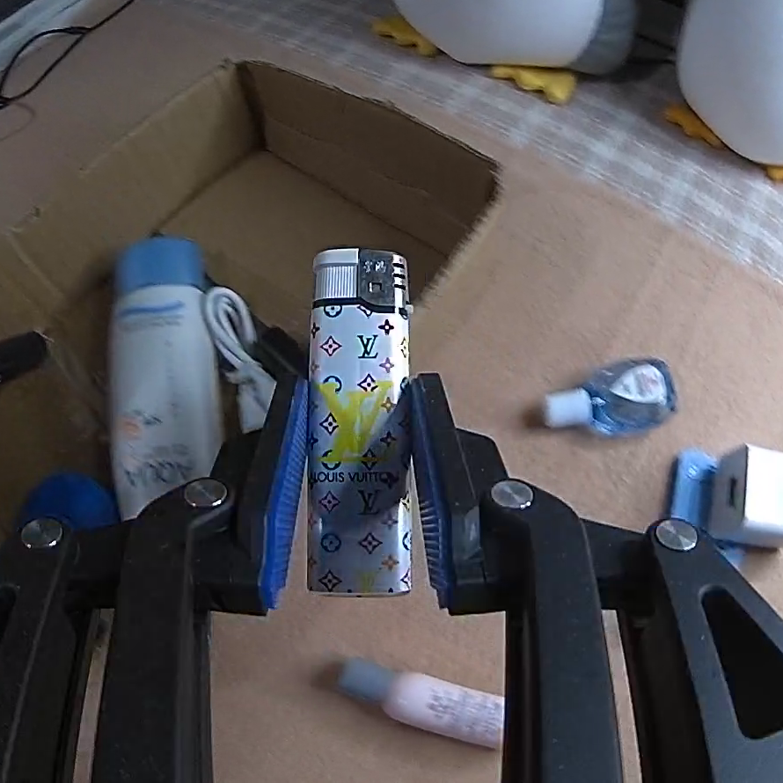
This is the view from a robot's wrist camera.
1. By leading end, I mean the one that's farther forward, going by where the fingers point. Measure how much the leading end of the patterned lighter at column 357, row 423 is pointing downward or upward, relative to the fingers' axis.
Upward by 57 deg
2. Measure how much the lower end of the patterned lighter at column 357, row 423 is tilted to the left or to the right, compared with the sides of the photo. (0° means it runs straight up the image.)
To the left by 2 deg
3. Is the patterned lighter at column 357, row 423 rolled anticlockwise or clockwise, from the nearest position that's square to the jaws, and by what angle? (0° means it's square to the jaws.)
Clockwise by 2 deg
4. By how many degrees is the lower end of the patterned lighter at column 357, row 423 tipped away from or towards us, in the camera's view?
0 deg
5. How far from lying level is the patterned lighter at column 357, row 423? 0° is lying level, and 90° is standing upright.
18 deg
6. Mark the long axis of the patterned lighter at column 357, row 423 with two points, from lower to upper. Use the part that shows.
column 352, row 596 and column 361, row 247
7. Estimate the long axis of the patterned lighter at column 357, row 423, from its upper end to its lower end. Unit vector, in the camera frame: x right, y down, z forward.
(-0.01, 1.00, -0.06)
